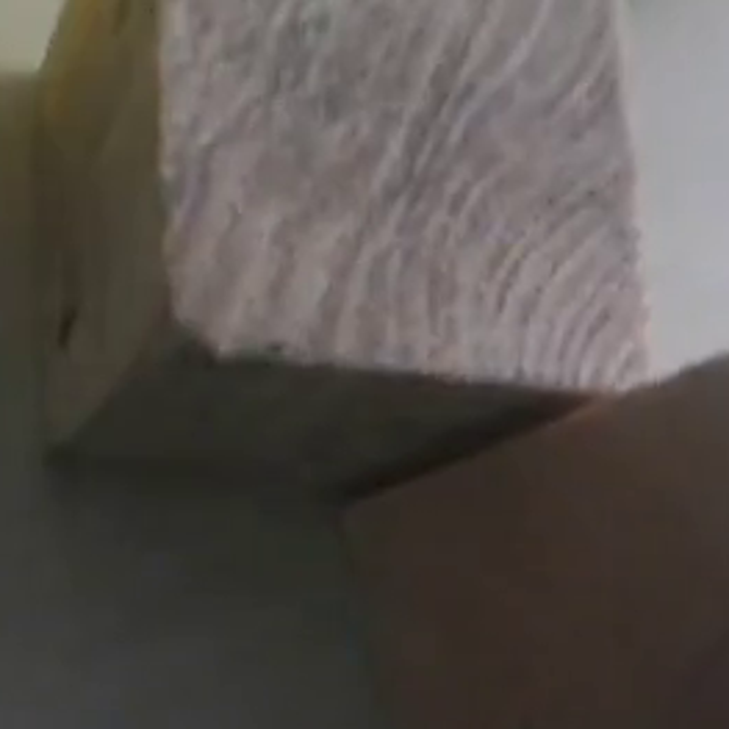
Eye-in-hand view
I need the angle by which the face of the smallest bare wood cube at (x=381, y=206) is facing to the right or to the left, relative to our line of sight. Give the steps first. Normal (right, down, forward): [0.42, -0.28, -0.86]
Result: 28° to the right
